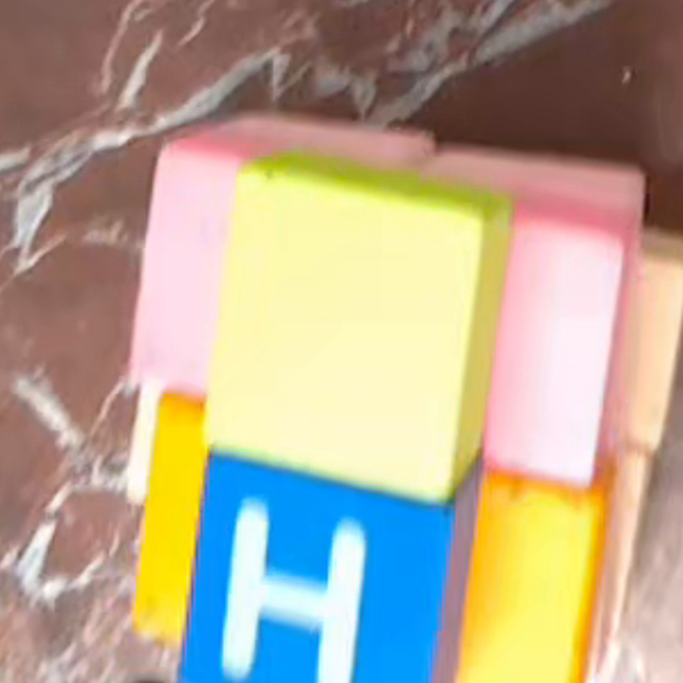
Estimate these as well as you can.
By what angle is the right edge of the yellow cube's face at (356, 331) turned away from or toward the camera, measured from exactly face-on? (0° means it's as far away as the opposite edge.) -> Toward the camera by 19 degrees.
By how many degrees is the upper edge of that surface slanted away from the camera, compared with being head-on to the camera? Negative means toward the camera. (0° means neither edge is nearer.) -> -16
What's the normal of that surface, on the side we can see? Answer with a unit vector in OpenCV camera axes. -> (-0.32, 0.27, -0.91)
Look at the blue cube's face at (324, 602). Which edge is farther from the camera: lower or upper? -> The lower edge.
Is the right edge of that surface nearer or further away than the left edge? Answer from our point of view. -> Nearer.
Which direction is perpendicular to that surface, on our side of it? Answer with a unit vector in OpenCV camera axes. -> (-0.33, 0.27, -0.90)
